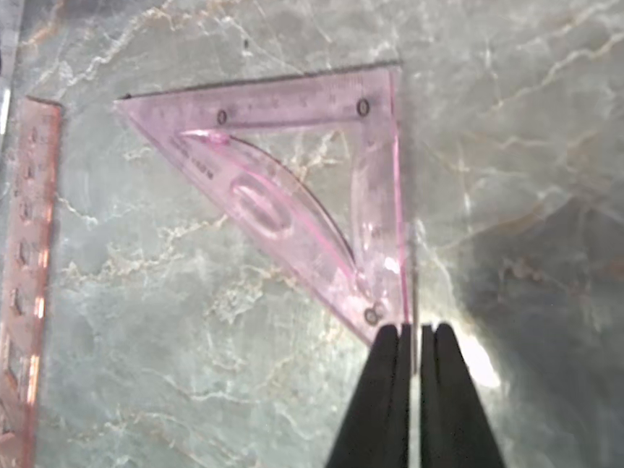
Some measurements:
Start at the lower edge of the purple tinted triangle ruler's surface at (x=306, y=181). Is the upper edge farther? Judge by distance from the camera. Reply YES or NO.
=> NO
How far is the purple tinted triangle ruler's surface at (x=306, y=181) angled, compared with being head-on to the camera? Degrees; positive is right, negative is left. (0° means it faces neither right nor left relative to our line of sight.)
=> -39
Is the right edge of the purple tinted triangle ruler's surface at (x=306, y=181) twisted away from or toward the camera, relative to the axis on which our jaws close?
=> Toward the camera
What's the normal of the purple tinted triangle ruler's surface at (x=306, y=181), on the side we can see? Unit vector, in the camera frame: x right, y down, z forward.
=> (-0.62, 0.19, -0.76)
